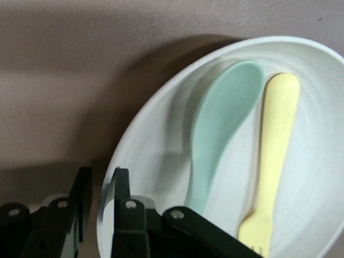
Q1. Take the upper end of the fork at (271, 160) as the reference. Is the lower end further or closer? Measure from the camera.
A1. Further

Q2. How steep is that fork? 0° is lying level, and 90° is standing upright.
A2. 1°

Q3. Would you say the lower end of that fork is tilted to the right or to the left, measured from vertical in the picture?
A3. Left

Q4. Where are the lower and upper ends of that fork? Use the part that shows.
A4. (255, 253) and (285, 73)

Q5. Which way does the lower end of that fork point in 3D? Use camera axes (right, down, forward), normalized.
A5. x=-0.05, y=0.91, z=0.41

